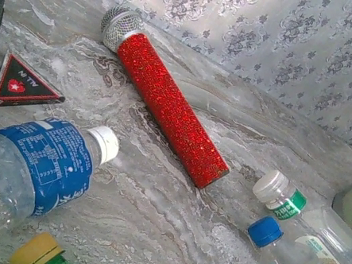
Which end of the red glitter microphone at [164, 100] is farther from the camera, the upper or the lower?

The upper end

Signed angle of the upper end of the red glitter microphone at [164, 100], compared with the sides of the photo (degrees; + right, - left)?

-30

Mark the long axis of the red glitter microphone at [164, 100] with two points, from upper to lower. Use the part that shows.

[110, 9] and [212, 182]

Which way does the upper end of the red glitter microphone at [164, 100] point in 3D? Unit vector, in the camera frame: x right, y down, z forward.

[-0.50, -0.84, 0.21]

